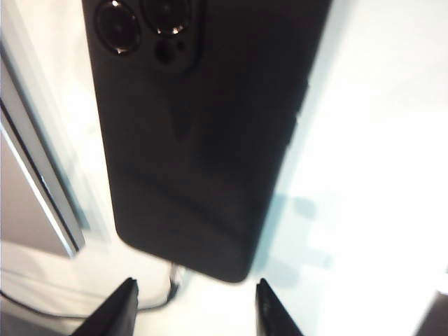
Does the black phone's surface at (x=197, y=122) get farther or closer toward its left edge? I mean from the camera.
Farther
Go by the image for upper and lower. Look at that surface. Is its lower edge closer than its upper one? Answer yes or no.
No
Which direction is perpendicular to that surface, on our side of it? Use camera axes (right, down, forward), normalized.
x=-0.31, y=0.60, z=-0.74
